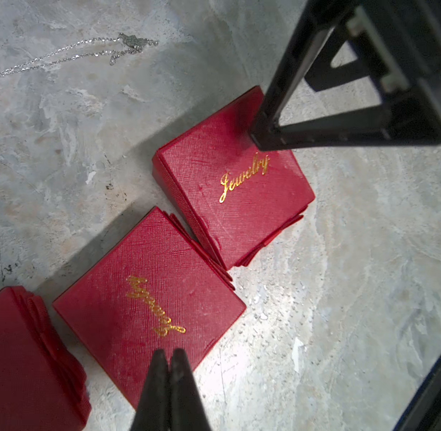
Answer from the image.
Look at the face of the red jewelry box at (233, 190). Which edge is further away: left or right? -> The right edge.
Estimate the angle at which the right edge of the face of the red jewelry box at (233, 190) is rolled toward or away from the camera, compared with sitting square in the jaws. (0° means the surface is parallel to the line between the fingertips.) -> 11 degrees away from the camera.
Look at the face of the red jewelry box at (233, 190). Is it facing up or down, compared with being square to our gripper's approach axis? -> Up.
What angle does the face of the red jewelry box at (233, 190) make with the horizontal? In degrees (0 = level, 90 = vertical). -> 11 degrees.
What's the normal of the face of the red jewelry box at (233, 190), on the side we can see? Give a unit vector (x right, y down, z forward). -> (0.39, -0.05, -0.92)
